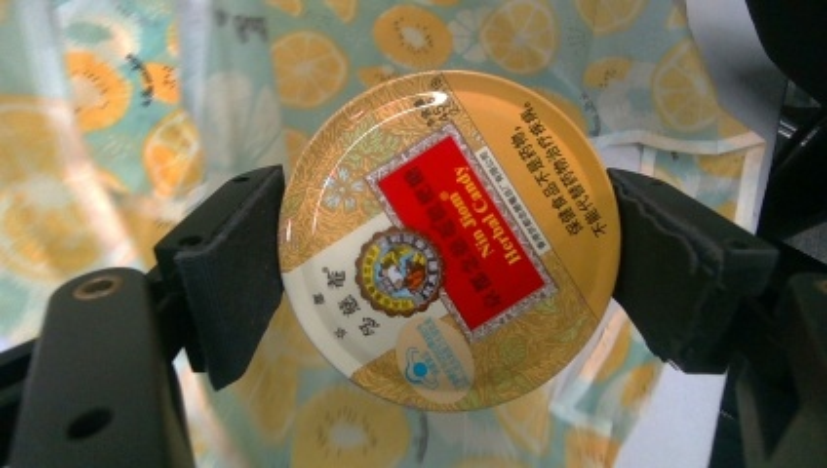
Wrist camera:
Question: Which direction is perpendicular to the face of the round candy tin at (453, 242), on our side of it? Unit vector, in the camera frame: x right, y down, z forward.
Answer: (-0.01, 0.01, -1.00)

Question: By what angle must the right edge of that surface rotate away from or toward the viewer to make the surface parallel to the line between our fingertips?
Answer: turn it away from the viewer by 1 degree

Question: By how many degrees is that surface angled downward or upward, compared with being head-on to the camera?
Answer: downward by 2 degrees

